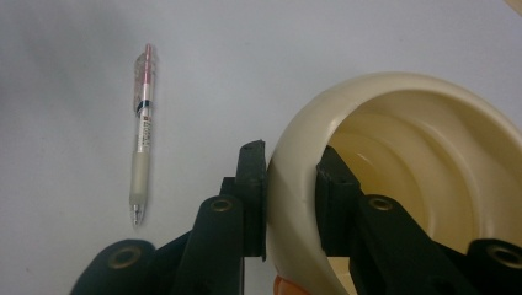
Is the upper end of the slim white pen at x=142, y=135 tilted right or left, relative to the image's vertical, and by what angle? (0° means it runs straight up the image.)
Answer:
right by 2°
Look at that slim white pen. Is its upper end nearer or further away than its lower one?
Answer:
further away
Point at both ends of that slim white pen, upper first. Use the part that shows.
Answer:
x=146, y=44 and x=138, y=226
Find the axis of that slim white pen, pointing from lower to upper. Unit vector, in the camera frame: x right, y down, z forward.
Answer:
[-0.07, -0.97, 0.24]
